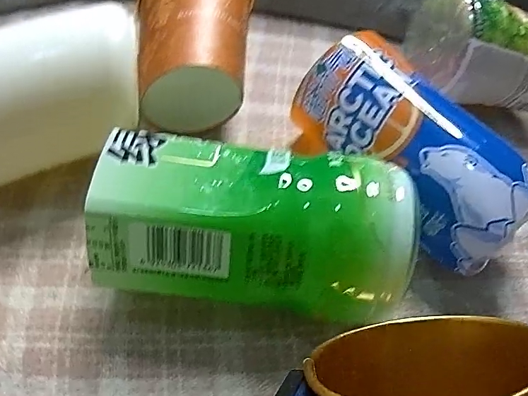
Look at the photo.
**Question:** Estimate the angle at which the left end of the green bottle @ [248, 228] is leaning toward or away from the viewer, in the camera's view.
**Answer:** away from the viewer by 4°

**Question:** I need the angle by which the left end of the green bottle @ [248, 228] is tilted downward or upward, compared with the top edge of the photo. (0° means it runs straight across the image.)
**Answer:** upward by 9°

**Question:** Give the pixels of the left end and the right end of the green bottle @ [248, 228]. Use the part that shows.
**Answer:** [85, 202] and [415, 256]

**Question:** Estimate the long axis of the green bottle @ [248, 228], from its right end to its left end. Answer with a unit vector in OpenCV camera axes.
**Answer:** [-0.98, -0.17, 0.04]

